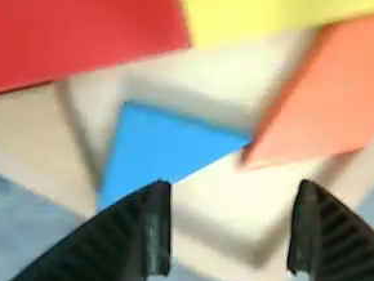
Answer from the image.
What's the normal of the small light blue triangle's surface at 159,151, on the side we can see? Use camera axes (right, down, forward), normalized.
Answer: (-0.12, 0.44, -0.89)
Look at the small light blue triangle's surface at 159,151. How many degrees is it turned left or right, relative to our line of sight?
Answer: 10° left
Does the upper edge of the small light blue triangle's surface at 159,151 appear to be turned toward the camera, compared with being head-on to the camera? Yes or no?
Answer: yes
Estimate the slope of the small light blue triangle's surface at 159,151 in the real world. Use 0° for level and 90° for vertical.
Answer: 3°
